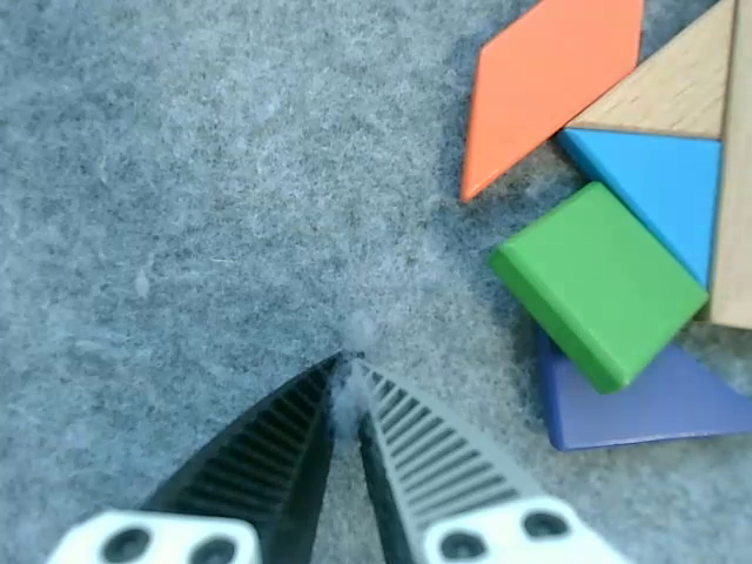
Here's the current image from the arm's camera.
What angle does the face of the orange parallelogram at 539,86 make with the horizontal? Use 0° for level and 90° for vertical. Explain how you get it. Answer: Normal (right, down, forward): x=-0.02, y=-0.06, z=-1.00
Up: x=-0.09, y=-0.01, z=-1.00
Result: 5°
